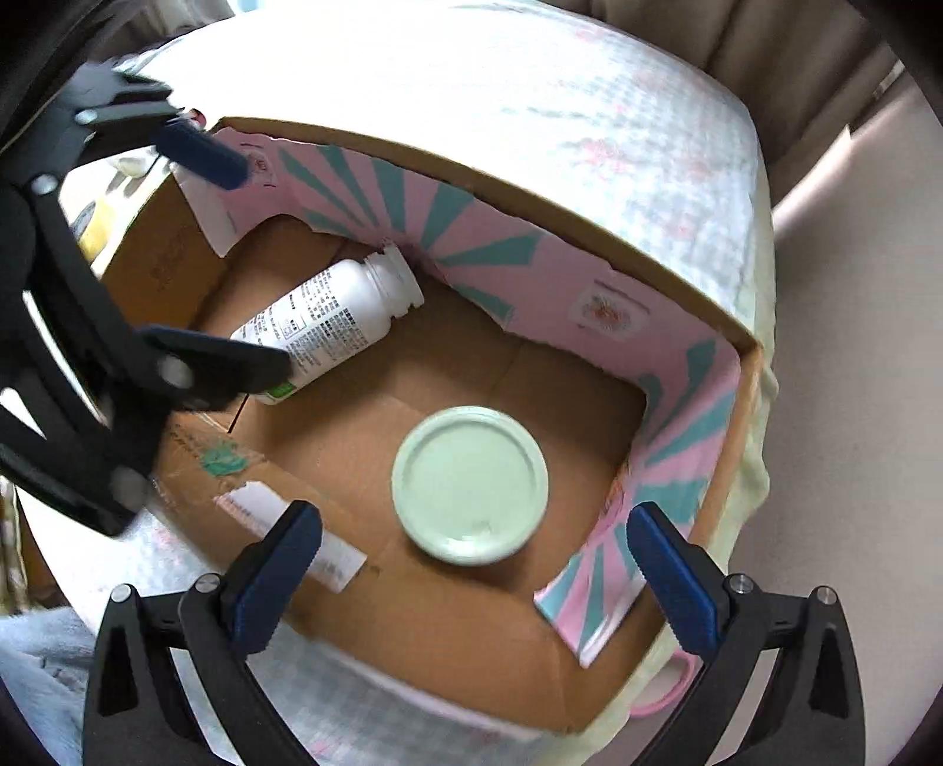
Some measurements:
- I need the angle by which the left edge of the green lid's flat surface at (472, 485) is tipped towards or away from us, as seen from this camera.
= 0 degrees
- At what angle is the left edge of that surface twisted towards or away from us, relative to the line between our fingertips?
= 1 degree away from us
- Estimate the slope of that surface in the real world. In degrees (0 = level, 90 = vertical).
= 1 degree
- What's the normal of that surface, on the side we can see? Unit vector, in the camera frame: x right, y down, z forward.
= (-0.01, -0.21, -0.98)
